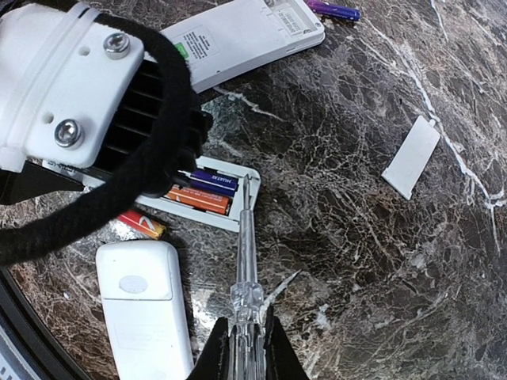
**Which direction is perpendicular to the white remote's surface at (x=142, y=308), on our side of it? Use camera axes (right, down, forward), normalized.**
[0.02, -0.10, -0.99]

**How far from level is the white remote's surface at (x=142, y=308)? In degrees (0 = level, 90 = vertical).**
1°.

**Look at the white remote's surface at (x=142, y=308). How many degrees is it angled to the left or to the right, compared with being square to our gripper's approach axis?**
0°.

